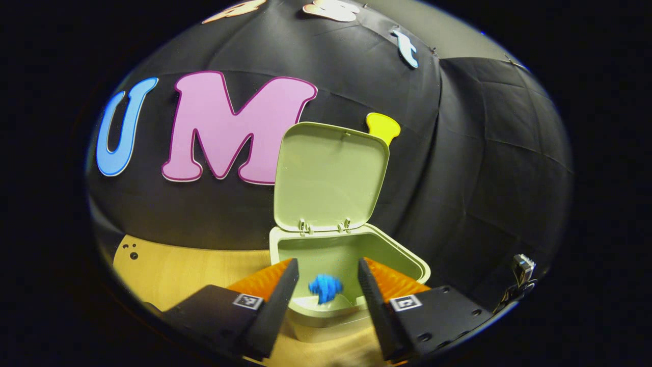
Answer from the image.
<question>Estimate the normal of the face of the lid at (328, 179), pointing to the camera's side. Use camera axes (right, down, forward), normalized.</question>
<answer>[0.36, 0.33, -0.87]</answer>
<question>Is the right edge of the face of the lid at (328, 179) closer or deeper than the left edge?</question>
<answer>Deeper</answer>
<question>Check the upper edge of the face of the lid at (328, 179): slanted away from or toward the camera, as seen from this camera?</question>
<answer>Toward</answer>
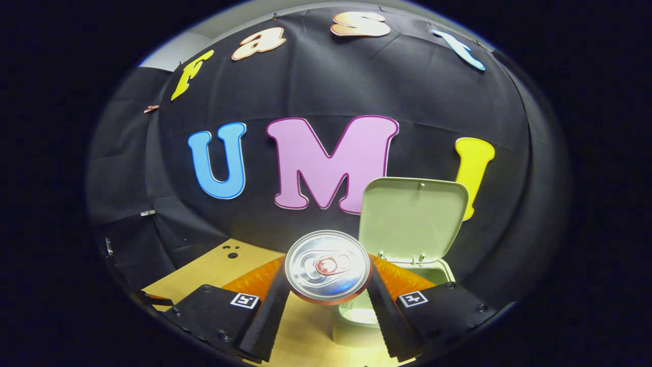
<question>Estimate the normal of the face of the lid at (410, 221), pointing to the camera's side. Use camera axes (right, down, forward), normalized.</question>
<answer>[-0.31, 0.26, -0.91]</answer>
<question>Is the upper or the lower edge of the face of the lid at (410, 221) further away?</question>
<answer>The lower edge</answer>
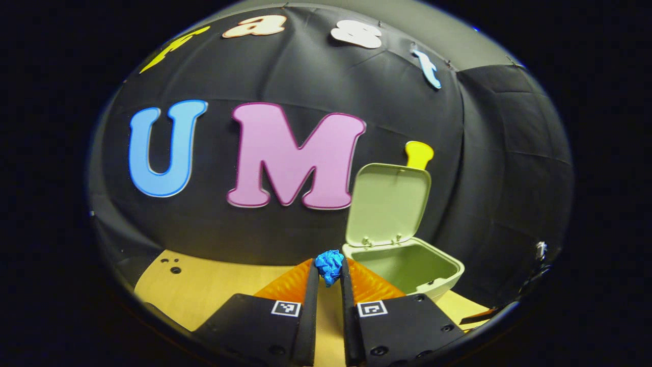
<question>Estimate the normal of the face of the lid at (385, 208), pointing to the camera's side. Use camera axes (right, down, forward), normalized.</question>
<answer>[0.21, 0.19, -0.96]</answer>
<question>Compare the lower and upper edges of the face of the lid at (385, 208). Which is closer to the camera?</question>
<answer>The upper edge</answer>
